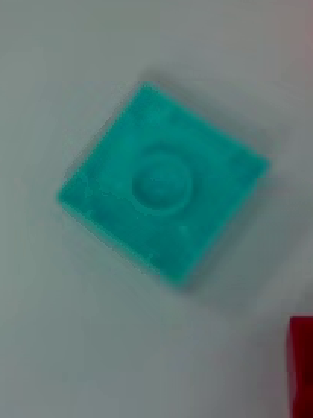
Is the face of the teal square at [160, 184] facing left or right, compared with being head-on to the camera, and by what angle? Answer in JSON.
{"direction": "right", "degrees": 2}
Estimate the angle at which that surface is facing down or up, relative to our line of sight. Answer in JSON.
{"direction": "up", "degrees": 14}
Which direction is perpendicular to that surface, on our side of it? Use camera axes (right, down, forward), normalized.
[0.03, -0.22, -0.98]
